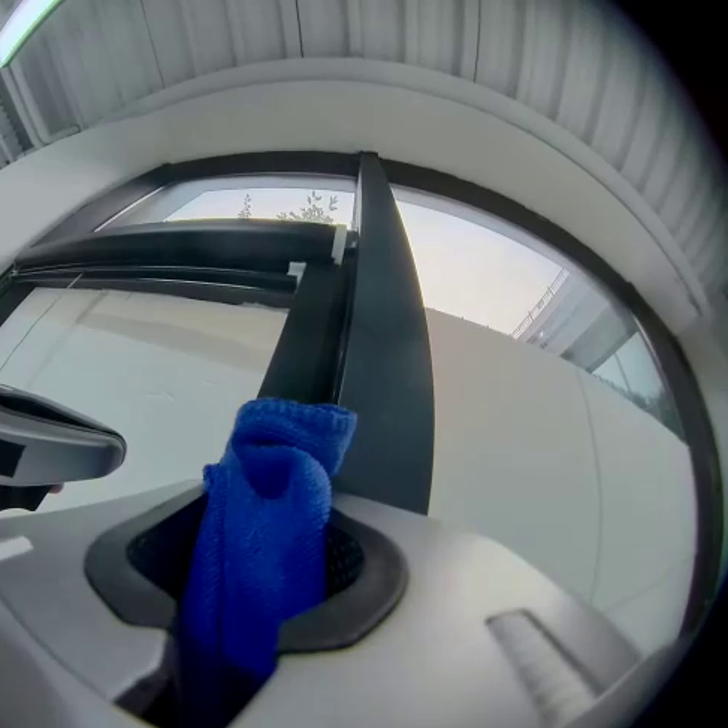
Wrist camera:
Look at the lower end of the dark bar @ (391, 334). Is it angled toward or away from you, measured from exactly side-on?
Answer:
Toward me
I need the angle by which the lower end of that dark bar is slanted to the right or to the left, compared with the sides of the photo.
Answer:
To the right by 3 deg
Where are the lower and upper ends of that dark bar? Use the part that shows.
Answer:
(380, 508) and (359, 155)
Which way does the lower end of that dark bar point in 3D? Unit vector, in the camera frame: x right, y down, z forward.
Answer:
x=-0.05, y=0.81, z=-0.59
